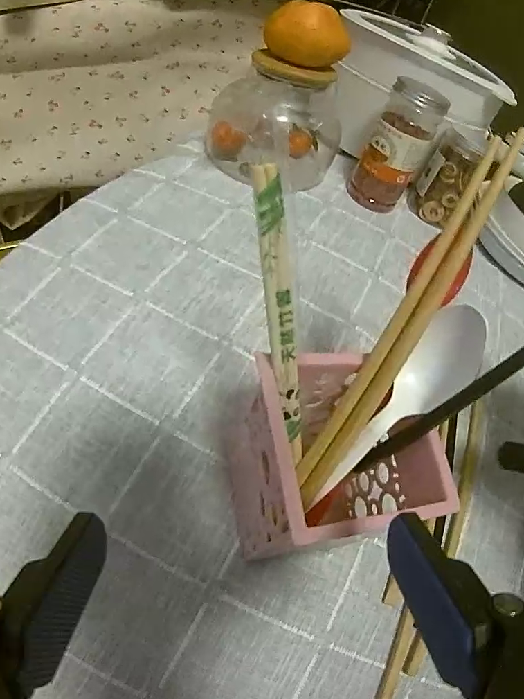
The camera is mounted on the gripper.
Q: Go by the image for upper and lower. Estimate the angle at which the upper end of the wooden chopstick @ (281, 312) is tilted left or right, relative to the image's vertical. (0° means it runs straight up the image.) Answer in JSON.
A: {"direction": "left", "degrees": 6}
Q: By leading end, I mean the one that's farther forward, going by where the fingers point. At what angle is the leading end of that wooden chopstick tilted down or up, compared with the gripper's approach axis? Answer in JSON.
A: {"direction": "down", "degrees": 65}
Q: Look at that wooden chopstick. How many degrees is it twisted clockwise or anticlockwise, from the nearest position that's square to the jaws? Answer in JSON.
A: {"direction": "anticlockwise", "degrees": 9}
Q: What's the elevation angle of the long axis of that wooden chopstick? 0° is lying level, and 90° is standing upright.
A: 60 deg.
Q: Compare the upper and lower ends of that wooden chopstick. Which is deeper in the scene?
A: Lower.
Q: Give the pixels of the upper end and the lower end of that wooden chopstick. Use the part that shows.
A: (264, 163) and (294, 464)
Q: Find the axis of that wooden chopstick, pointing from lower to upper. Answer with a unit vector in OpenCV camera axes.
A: x=-0.11, y=-0.84, z=-0.54
